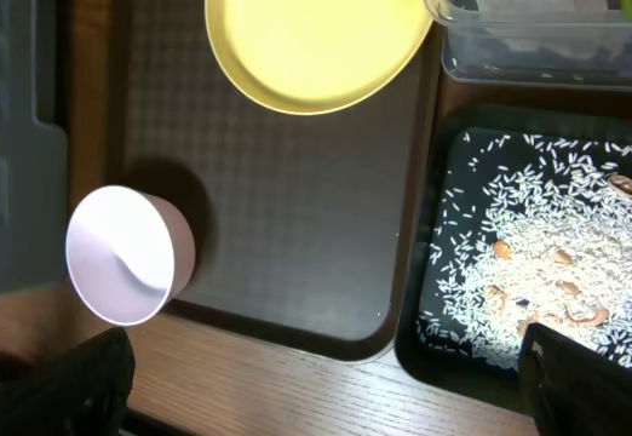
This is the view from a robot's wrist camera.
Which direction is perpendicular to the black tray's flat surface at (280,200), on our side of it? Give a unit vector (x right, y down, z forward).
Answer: x=-0.34, y=0.07, z=-0.94
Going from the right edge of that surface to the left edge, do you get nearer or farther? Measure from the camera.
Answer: farther
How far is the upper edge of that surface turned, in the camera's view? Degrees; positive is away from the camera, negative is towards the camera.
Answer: -2
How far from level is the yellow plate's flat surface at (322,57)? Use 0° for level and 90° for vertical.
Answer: 1 degree
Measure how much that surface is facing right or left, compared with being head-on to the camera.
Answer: left by 19 degrees
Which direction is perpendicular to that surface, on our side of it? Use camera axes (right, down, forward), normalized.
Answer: x=-0.32, y=0.06, z=-0.94
